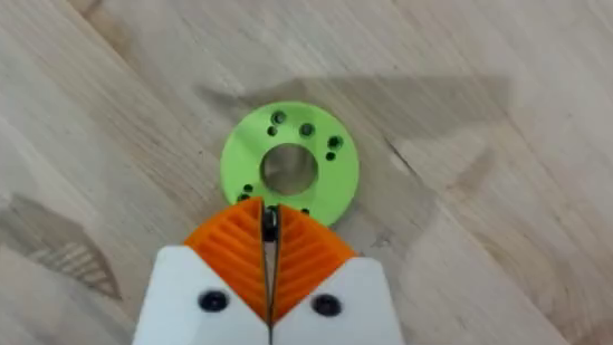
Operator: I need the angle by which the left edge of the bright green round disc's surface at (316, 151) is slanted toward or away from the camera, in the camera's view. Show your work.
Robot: Normal (right, down, forward): x=0.04, y=0.14, z=-0.99
Result: toward by 4°
